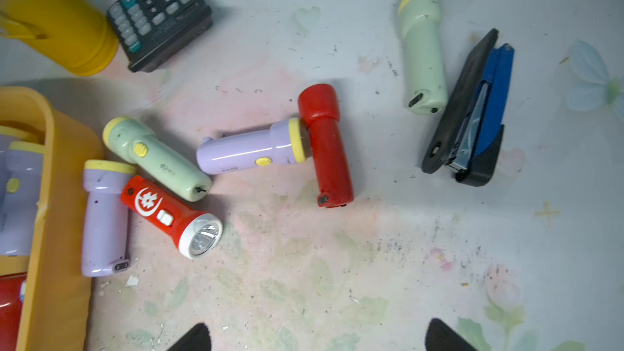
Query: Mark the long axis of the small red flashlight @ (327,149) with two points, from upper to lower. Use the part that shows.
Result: (312,85) and (340,206)
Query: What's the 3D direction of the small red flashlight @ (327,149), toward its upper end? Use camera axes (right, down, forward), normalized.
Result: [-0.23, -0.95, 0.20]
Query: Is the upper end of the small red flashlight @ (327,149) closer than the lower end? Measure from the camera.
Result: No
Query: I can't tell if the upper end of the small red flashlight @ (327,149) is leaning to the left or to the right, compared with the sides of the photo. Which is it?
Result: Left
